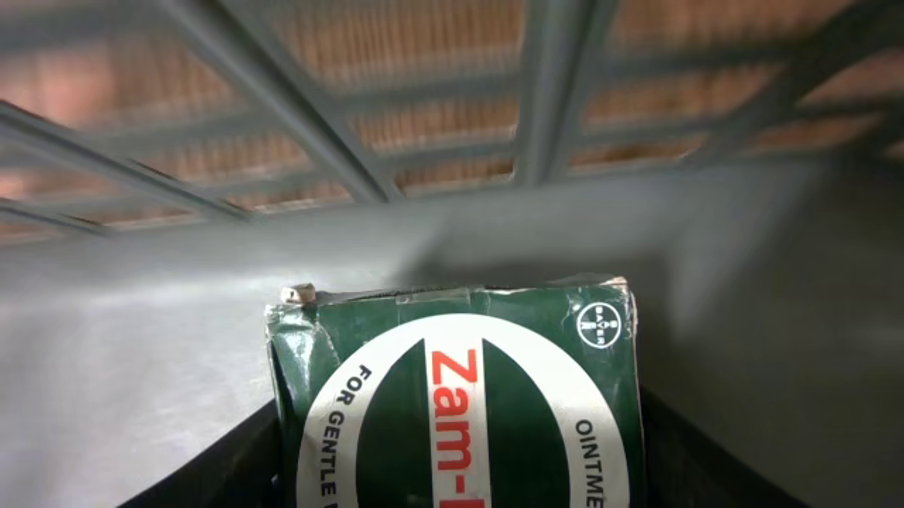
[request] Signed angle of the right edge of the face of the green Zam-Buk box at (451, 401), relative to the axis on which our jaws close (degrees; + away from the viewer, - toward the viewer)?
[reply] -4
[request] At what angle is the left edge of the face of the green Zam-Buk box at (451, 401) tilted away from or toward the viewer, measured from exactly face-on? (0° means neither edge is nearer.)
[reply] 5° away
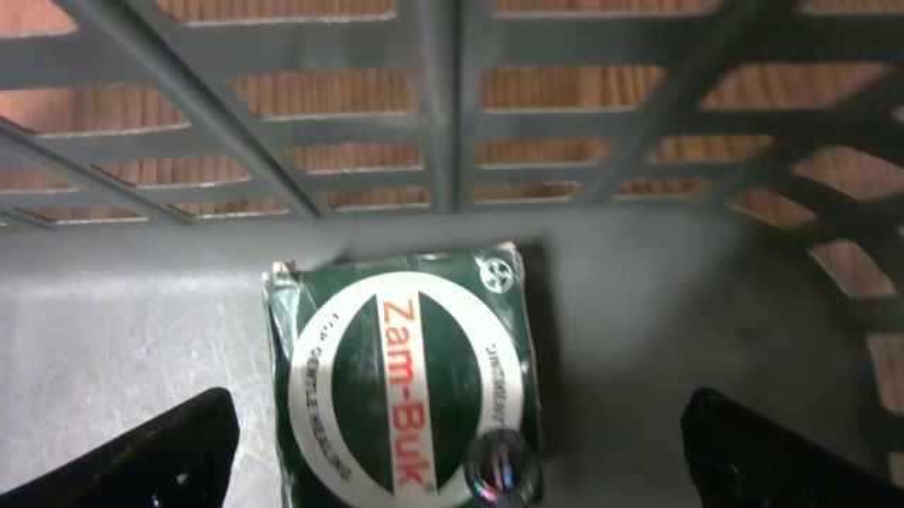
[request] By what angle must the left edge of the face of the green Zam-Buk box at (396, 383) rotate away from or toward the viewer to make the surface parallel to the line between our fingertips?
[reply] Turn it 2° away from the viewer
